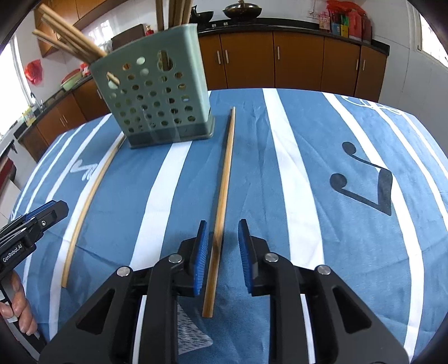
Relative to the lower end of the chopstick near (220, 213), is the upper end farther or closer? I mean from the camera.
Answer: farther
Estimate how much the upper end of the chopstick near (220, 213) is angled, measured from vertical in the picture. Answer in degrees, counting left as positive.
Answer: -7
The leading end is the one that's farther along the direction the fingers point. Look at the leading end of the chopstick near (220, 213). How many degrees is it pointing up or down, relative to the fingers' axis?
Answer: 38 degrees up
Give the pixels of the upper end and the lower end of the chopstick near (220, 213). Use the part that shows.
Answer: (234, 107) and (207, 317)
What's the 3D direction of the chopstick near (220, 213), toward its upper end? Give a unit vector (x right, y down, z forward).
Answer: (0.10, -0.79, 0.61)
